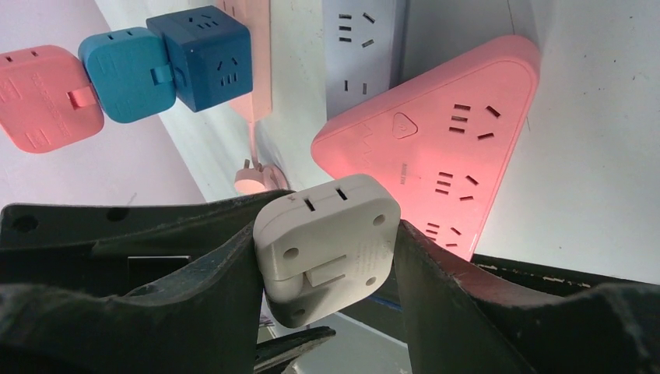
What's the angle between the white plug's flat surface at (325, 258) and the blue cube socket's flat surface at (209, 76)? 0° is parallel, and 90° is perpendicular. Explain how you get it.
Normal (right, down, forward): x=0.40, y=0.54, z=-0.74
Other normal: x=0.70, y=0.57, z=-0.43
Result: 26°
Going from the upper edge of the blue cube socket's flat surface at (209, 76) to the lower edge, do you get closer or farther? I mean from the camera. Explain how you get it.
Normal (right, down, forward): x=0.70, y=0.57, z=-0.43
Result: Farther
